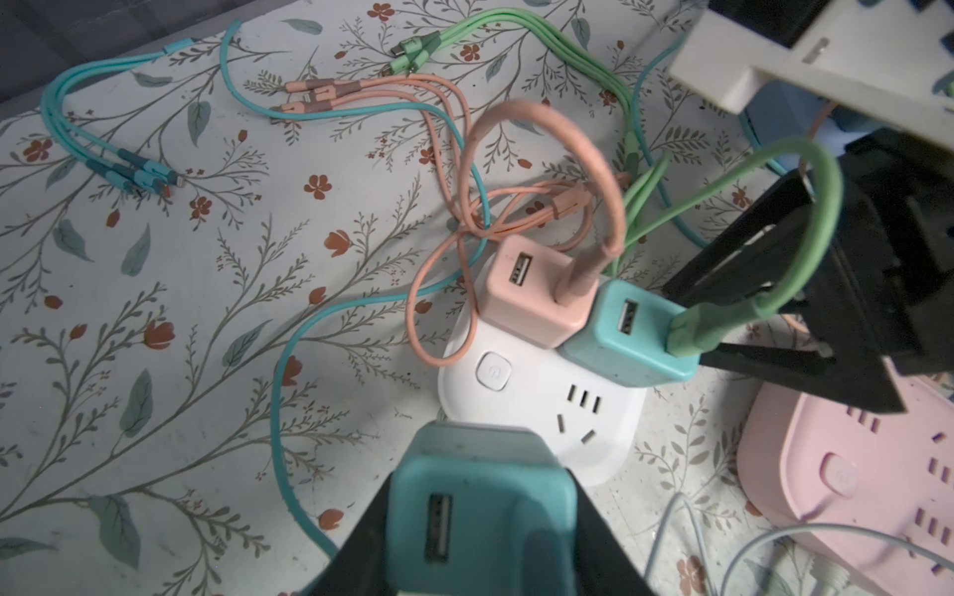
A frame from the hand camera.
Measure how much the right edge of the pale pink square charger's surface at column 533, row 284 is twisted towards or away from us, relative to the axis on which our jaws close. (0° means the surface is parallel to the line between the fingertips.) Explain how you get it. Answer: Normal (right, down, forward): [0.03, -0.27, -0.96]
Line between the fingertips: [1.00, 0.00, 0.01]
Result: Away by 1 deg
